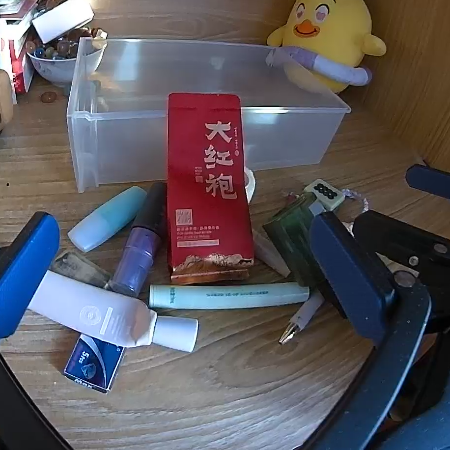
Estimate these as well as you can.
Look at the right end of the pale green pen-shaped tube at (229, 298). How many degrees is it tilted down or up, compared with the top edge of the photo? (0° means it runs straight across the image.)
2° up
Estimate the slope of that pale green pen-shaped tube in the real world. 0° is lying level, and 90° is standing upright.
1°
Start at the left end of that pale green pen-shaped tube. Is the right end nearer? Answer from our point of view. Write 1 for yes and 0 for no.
0
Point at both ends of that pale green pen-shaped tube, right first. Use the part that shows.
(309, 290) and (148, 297)
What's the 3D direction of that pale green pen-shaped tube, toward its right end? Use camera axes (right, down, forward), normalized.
x=0.98, y=0.01, z=0.22
